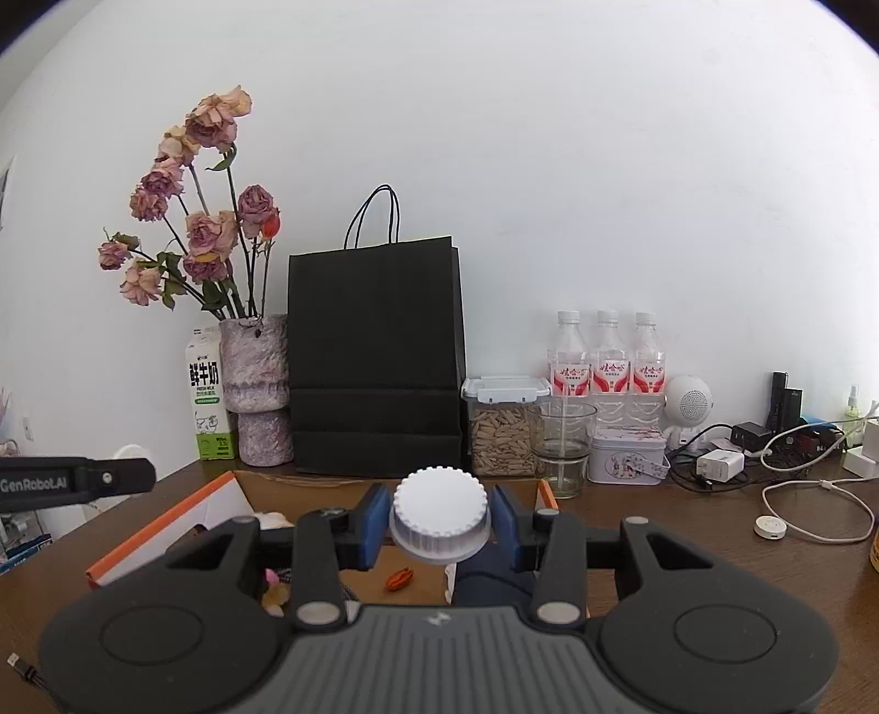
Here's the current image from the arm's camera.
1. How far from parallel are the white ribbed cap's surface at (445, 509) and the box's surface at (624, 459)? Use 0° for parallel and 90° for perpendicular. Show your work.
Normal (right, down, forward): (-0.05, -0.85, -0.53)
Other normal: (-0.31, 0.04, -0.95)
Result: 61 degrees
